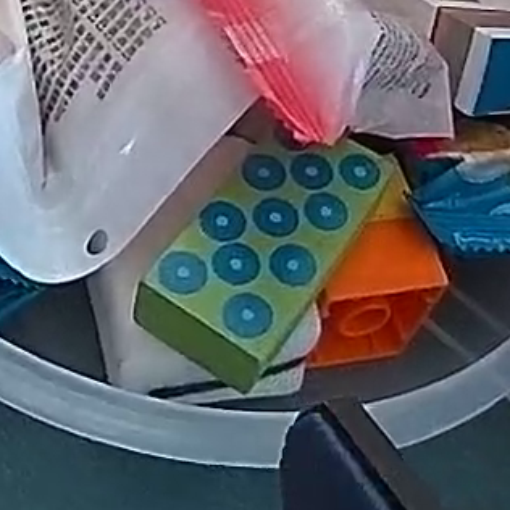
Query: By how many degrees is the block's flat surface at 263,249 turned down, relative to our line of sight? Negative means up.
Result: -35
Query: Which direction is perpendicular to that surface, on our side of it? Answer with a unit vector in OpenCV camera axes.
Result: x=0.20, y=-0.55, z=-0.81
